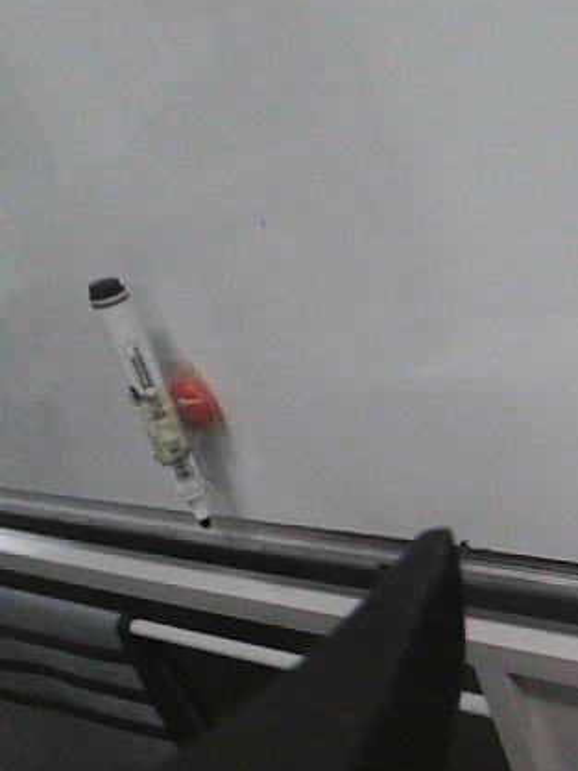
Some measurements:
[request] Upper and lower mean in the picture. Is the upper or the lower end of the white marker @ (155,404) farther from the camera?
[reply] the lower end
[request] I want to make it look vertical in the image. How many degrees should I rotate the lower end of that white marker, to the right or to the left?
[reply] turn it to the left by 24 deg
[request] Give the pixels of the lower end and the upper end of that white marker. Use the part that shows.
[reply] (209,525) and (100,278)
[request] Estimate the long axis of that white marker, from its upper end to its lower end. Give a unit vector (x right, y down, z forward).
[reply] [0.29, 0.85, 0.44]
